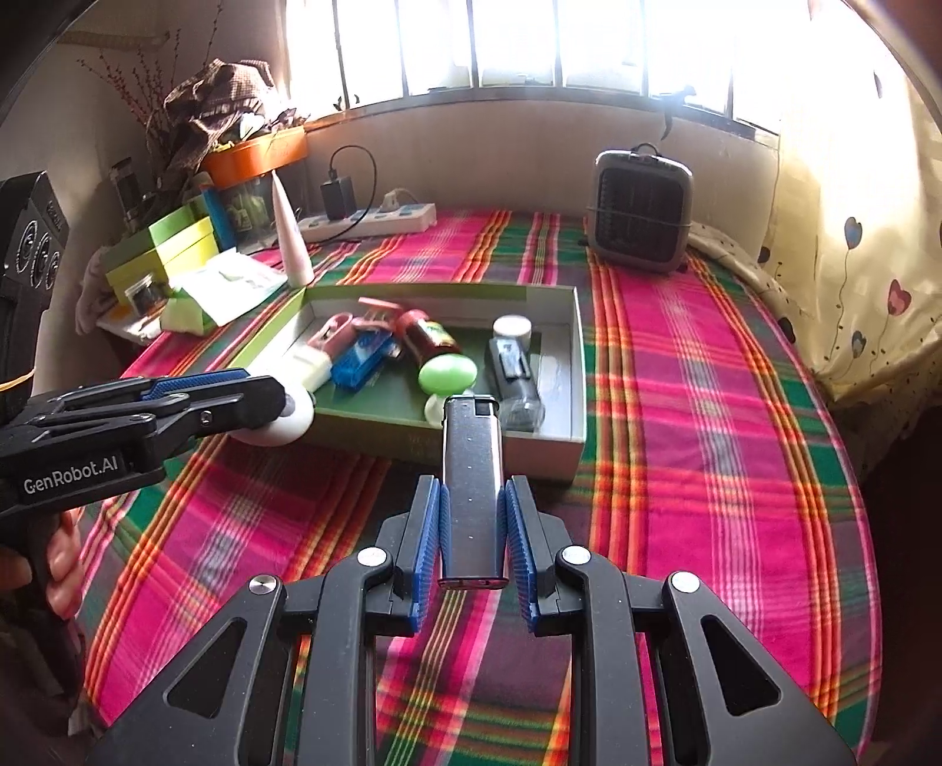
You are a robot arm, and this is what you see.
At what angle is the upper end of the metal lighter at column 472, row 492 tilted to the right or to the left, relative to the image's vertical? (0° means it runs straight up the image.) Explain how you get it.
Ends: upper column 472, row 395; lower column 472, row 589
Result: 0°
